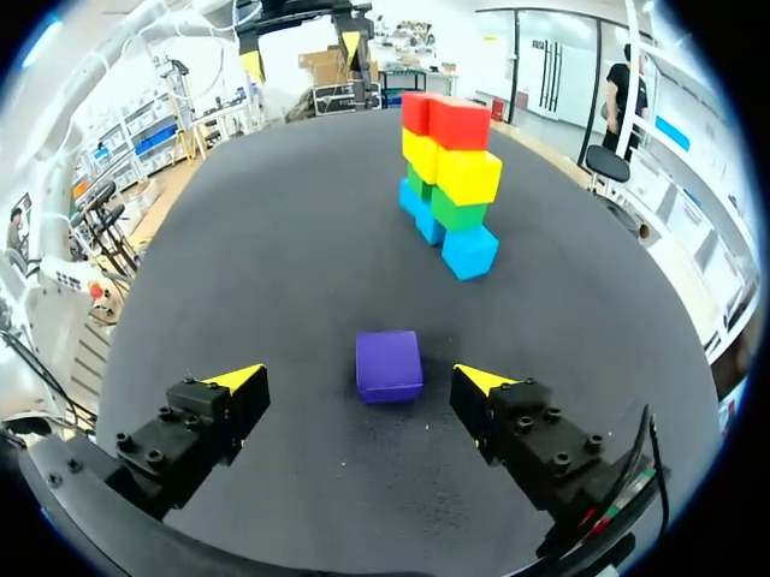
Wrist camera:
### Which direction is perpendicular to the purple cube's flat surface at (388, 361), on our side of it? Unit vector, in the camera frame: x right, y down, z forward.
(0.00, -0.58, -0.82)

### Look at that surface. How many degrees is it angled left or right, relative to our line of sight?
right by 1°

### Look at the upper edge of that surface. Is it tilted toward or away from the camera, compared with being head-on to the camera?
away

